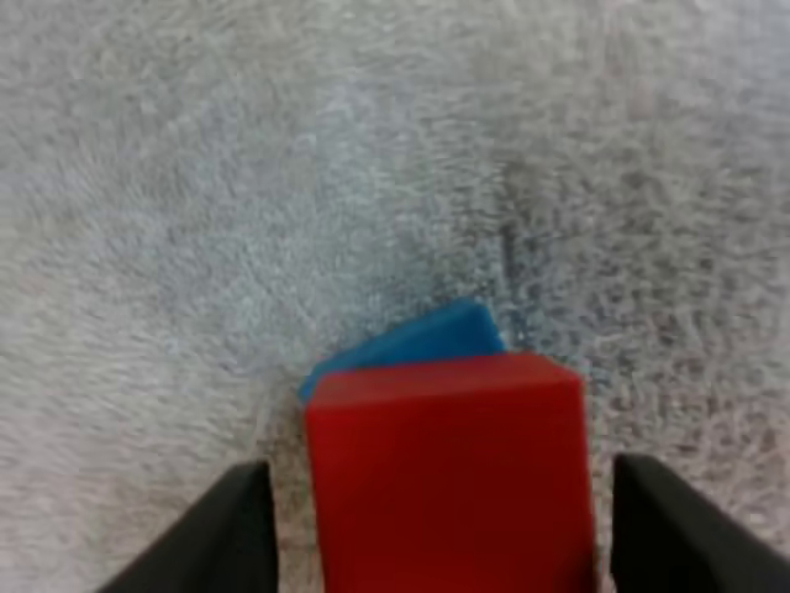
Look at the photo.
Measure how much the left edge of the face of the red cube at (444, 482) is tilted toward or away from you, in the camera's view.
toward by 5 degrees
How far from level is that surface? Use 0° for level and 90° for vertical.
6 degrees
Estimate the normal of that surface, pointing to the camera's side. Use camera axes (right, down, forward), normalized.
(0.02, -0.04, -1.00)
